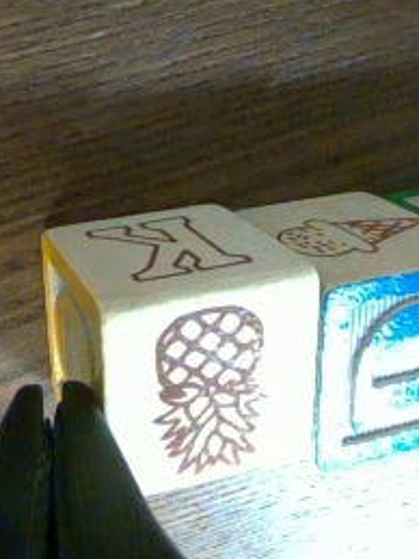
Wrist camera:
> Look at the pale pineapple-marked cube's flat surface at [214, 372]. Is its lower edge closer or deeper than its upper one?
deeper
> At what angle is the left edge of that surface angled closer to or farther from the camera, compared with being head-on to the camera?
26° closer
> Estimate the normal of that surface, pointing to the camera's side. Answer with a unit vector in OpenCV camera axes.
x=0.39, y=0.40, z=-0.83
